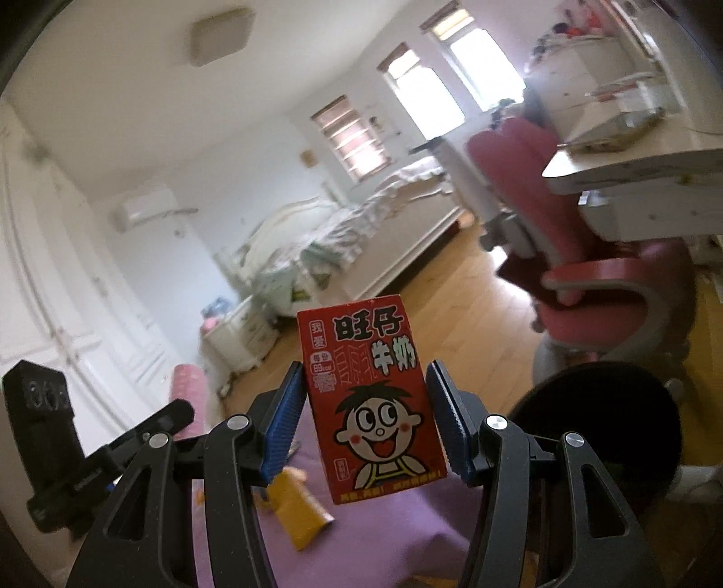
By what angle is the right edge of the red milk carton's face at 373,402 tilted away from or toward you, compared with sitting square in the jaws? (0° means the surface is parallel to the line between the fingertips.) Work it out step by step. Normal (right, down, forward): [0.03, -0.40, -0.92]
Line between the fingertips: [1.00, 0.00, 0.00]
Result: Away by 2°
